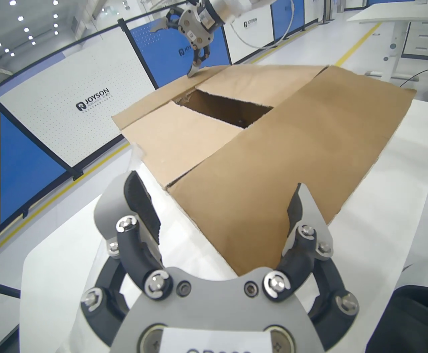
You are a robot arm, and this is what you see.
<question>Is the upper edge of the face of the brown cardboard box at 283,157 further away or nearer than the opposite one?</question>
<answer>Further away</answer>
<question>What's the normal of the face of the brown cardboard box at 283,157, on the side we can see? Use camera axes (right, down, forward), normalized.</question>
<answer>[-0.16, -0.57, -0.80]</answer>
